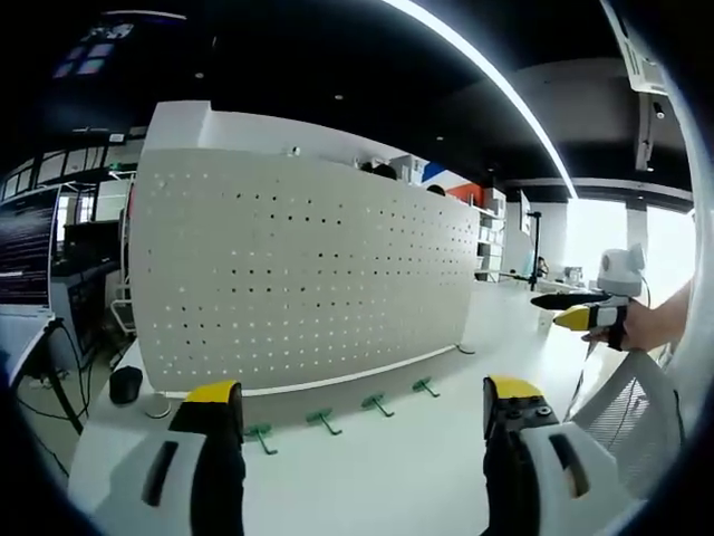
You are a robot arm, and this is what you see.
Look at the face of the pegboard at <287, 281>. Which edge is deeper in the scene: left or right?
The right edge.
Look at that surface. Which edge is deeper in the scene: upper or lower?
The lower edge.
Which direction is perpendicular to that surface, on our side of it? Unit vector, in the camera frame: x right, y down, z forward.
(0.49, 0.14, -0.86)
